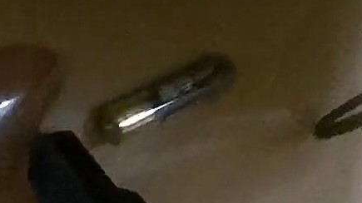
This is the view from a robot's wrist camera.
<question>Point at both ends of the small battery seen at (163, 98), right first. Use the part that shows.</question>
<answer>(232, 62) and (91, 131)</answer>
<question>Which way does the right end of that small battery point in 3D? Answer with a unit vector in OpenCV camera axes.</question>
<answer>x=0.73, y=-0.33, z=0.60</answer>
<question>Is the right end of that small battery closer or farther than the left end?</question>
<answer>farther</answer>
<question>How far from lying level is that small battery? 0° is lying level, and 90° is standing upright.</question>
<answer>3 degrees</answer>
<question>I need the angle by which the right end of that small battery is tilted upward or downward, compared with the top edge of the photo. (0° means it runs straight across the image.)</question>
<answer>26 degrees up</answer>
